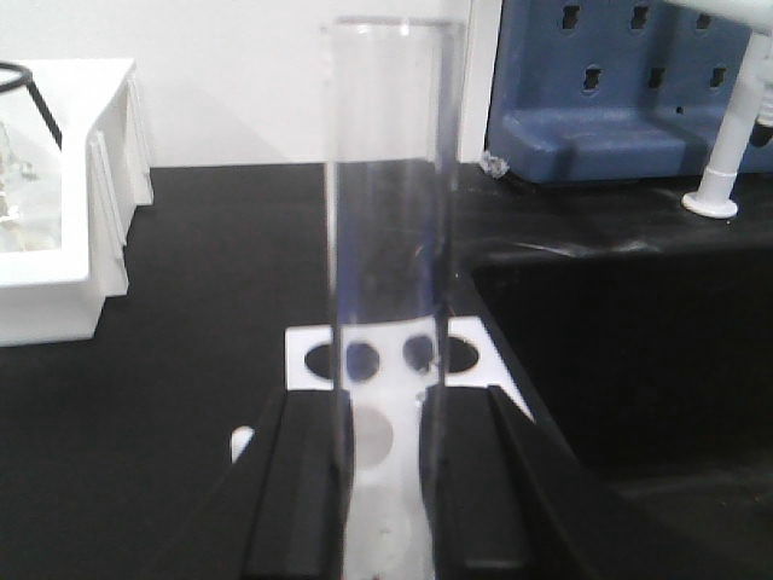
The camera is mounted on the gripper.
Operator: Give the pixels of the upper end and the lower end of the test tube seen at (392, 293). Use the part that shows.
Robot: (385, 18) and (399, 579)
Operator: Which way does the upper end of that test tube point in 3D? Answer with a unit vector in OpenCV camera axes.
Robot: (-0.03, -0.92, -0.40)
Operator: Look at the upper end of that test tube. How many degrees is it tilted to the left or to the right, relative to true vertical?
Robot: to the left by 3 degrees
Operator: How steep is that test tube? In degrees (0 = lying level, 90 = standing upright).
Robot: 80 degrees
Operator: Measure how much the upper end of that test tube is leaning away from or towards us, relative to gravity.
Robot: away from us by 9 degrees
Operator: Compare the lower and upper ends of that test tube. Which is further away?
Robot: the lower end
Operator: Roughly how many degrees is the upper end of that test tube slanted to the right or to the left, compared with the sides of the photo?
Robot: to the left by 1 degree
